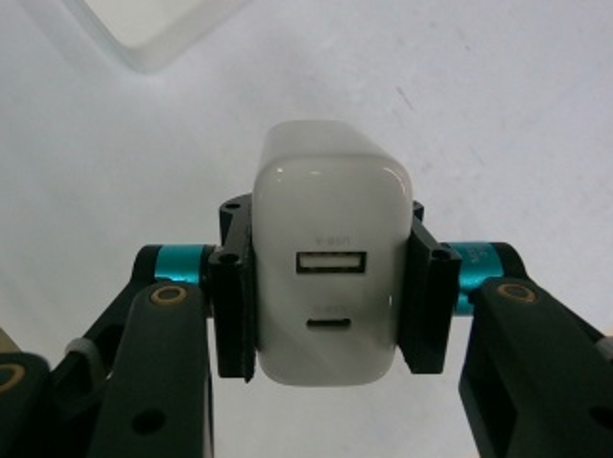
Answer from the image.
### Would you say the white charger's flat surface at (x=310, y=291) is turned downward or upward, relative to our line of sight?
Down.

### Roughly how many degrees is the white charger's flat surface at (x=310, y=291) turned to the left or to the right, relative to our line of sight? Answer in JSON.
{"direction": "right", "degrees": 5}

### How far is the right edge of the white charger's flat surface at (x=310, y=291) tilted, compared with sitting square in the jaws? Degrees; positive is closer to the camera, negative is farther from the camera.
0

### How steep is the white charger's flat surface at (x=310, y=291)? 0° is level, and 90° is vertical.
20 deg.

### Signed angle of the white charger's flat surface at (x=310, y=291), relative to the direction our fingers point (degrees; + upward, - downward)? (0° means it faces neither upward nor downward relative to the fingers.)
-1

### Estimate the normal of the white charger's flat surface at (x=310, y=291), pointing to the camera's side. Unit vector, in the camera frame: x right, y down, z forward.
(0.07, 0.31, -0.95)

